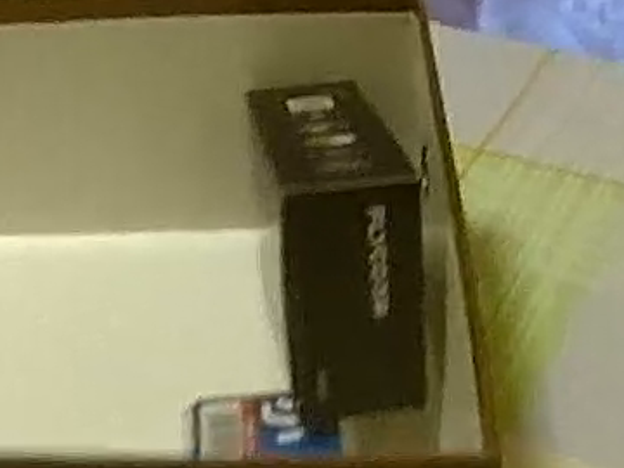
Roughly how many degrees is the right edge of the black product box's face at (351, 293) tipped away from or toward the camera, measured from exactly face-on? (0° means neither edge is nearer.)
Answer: away by 10 deg
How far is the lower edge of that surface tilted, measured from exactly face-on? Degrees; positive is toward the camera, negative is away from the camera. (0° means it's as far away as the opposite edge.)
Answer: -22
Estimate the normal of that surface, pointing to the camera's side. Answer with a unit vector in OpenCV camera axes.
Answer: (0.14, 0.33, -0.93)
